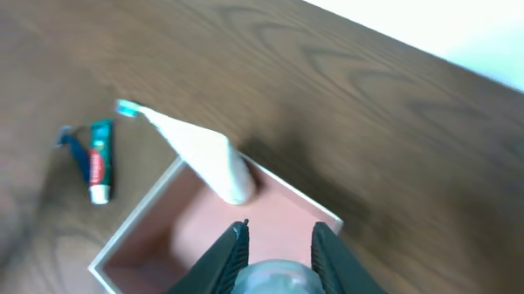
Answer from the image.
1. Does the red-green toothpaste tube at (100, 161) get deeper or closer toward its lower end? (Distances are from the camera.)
closer
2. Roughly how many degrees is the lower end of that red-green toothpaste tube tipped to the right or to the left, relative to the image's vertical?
2° to the left
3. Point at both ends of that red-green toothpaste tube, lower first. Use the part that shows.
(99, 204) and (101, 119)
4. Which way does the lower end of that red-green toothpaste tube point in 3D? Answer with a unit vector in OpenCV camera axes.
[0.24, 0.85, -0.46]
